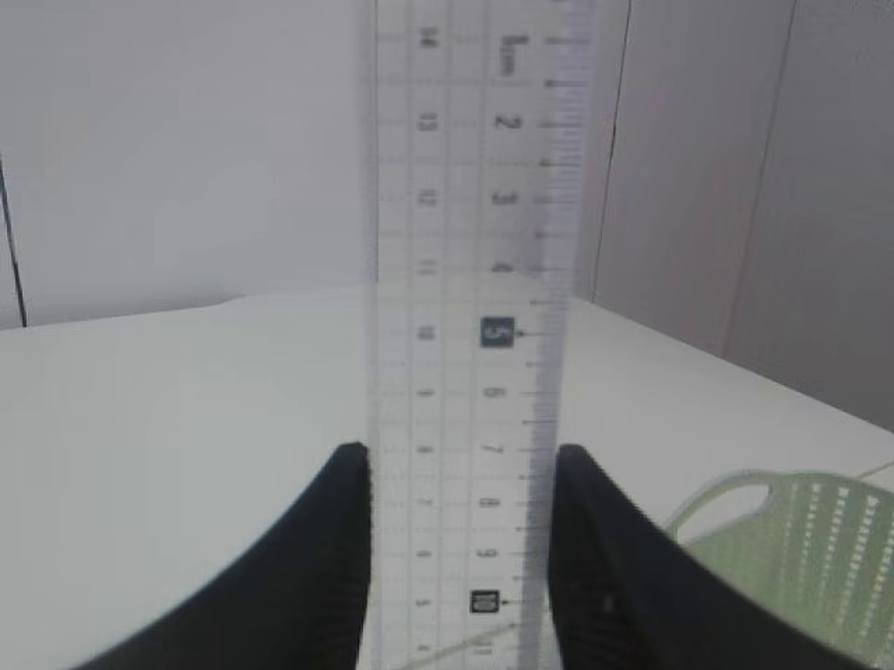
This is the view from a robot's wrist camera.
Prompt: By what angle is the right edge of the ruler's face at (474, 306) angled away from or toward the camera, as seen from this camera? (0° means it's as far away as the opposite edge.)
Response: 0 degrees.

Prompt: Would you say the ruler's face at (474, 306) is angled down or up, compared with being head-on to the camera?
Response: Down.

